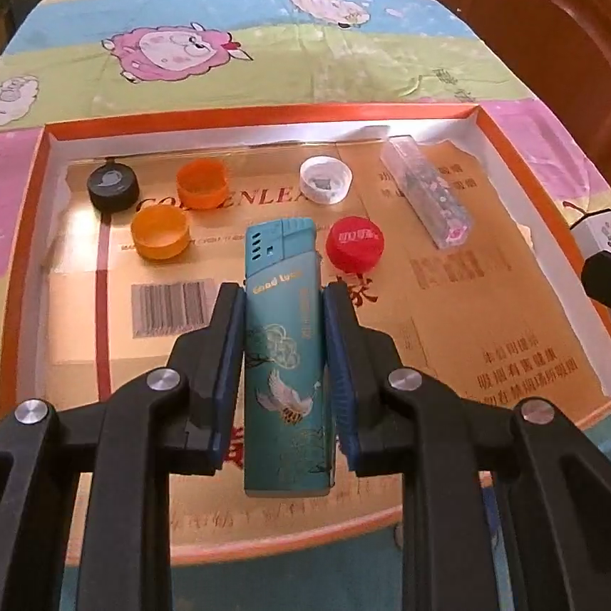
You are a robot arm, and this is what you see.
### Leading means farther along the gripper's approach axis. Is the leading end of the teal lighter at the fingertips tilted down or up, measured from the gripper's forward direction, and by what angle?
38° up.

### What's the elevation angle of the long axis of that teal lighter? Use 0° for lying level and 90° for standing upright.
8°.

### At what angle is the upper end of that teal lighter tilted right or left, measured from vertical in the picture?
5° left.

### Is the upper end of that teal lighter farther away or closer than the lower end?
Farther away.

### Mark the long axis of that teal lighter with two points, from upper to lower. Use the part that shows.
(274,219) and (296,496)

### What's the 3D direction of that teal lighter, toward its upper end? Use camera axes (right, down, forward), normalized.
(-0.10, -0.93, 0.35)

